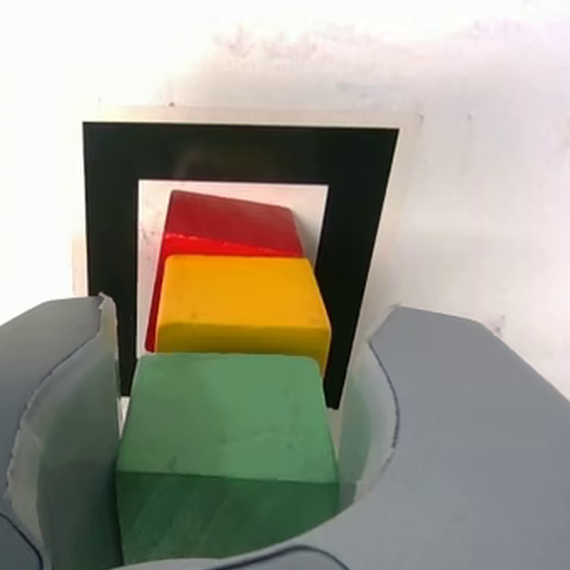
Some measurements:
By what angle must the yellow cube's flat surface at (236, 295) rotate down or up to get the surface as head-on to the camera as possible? turn it 62 degrees down
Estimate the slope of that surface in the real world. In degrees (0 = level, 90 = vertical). 89 degrees
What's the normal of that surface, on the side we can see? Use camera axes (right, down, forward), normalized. [0.10, -0.89, -0.45]
